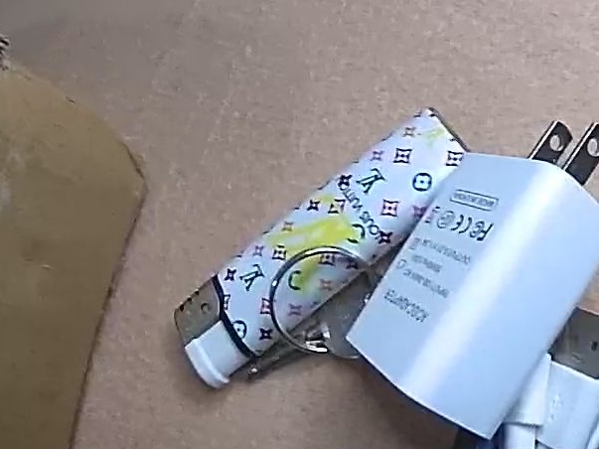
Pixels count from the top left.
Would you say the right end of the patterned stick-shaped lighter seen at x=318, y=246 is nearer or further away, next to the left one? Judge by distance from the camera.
Nearer
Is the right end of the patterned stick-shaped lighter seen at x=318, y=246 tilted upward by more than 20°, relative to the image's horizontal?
Yes
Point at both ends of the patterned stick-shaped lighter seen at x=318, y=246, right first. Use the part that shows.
x=458, y=139 and x=186, y=360
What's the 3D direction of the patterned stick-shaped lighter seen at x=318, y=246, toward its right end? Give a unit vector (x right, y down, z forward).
(0.77, -0.61, -0.17)
